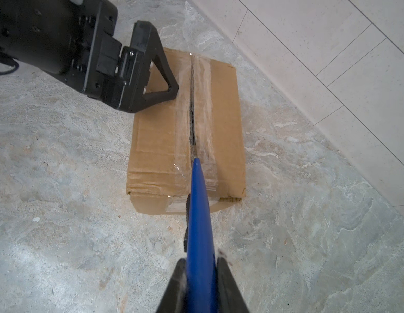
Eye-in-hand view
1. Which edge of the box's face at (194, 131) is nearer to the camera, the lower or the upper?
Lower.
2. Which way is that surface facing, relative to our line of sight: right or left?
Right.
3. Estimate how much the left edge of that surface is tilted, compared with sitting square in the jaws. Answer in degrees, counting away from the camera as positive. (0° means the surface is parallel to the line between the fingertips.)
-16
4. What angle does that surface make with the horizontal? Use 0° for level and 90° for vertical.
2 degrees.
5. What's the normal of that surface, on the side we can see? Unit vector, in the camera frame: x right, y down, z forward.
x=0.30, y=-0.38, z=-0.88
